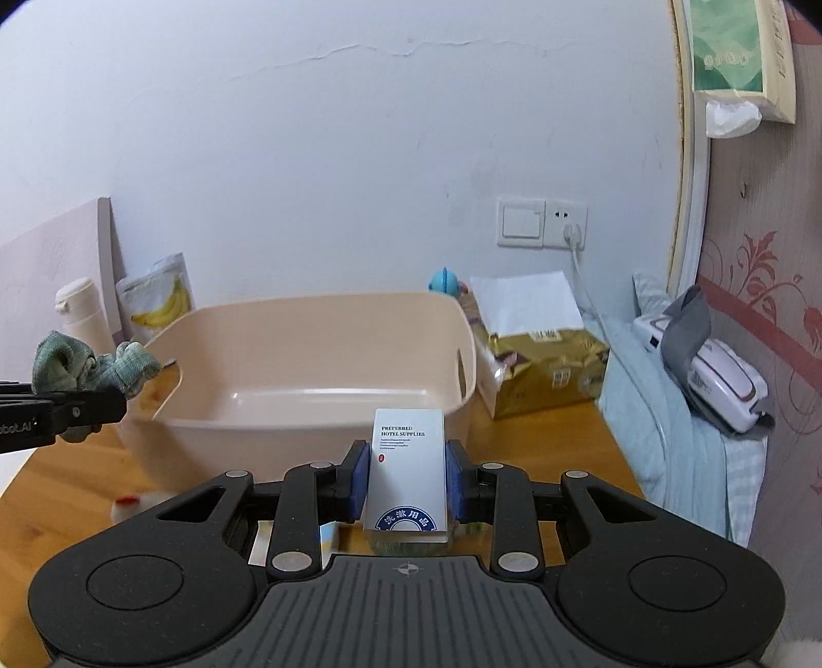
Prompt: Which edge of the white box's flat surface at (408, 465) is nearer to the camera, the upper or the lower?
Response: The lower edge

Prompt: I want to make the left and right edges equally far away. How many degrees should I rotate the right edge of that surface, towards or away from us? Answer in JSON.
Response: {"turn": "none", "degrees": 0}

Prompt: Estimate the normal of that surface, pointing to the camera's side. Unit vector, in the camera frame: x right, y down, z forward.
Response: [0.01, -0.73, -0.69]

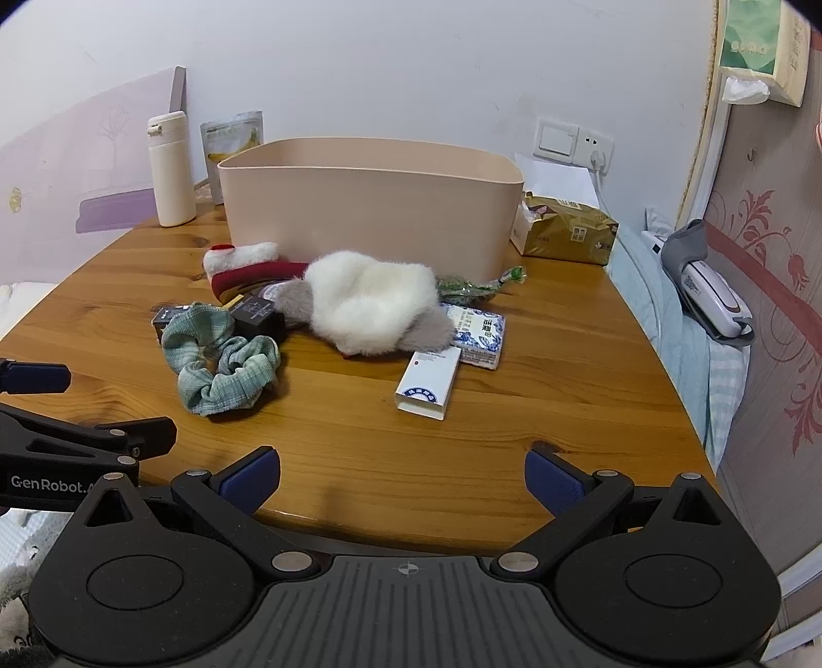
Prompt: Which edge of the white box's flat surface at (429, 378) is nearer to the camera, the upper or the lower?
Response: The lower edge

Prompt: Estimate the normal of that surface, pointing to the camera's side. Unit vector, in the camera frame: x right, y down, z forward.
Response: [0.07, -0.80, -0.60]

